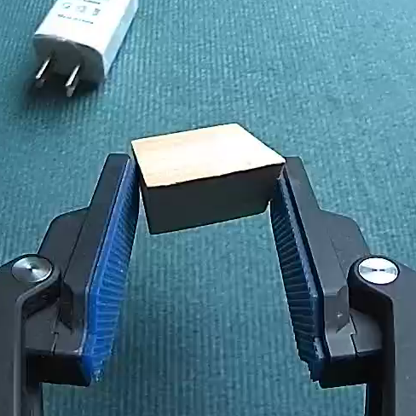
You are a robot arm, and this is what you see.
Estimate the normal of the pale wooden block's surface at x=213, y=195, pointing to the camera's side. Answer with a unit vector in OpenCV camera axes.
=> x=0.22, y=0.72, z=-0.66
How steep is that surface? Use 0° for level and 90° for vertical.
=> 71 degrees
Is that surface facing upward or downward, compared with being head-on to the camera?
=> Downward
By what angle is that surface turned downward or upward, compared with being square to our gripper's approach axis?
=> Downward by 13 degrees
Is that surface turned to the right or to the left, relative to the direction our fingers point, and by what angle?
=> To the right by 12 degrees
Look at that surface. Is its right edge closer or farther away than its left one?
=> Farther away
